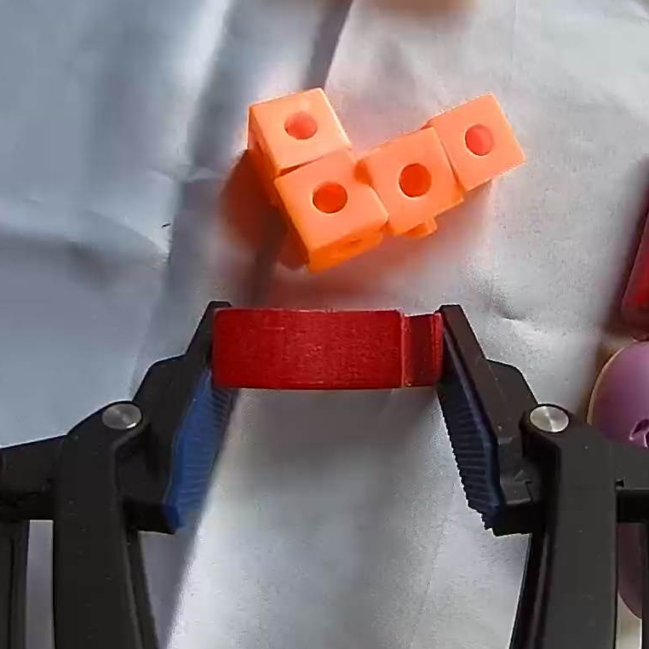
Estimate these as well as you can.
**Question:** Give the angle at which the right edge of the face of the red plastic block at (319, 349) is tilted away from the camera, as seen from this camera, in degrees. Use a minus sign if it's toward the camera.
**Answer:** -4

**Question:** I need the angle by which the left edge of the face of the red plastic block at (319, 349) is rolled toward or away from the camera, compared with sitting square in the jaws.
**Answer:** away by 2°

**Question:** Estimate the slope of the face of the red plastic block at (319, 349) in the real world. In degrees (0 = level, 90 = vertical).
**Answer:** 6°

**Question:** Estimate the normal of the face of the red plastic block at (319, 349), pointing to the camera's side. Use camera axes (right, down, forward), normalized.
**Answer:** x=-0.06, y=-0.02, z=-1.00

